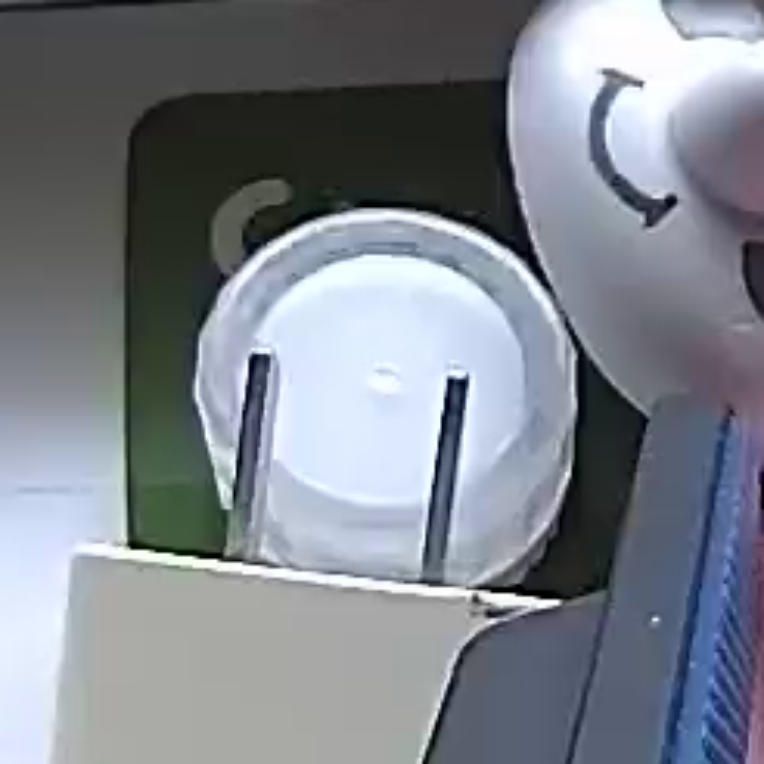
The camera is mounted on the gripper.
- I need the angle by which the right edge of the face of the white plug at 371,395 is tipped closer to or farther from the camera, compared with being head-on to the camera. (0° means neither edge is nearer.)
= 4 degrees closer to the camera
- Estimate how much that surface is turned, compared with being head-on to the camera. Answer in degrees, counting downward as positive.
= -24
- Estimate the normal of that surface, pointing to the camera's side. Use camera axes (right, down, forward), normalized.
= [-0.06, -0.41, -0.91]
